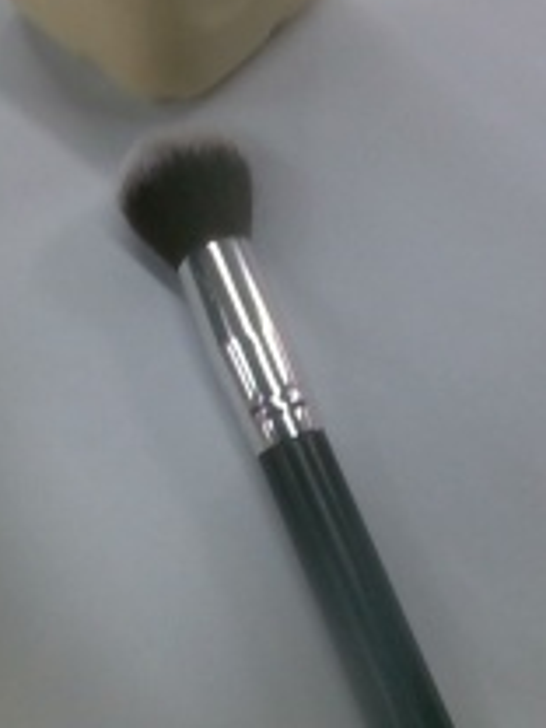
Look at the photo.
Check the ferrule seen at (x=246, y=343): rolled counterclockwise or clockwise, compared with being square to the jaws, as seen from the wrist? counterclockwise
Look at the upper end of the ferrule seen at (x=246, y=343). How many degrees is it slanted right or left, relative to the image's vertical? left by 22 deg
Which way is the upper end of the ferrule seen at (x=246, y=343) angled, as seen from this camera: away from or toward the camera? away from the camera
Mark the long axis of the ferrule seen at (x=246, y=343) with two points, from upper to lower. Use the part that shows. (x=206, y=244) and (x=286, y=443)
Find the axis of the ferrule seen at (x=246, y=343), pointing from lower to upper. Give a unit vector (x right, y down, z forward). x=-0.37, y=-0.91, z=0.21
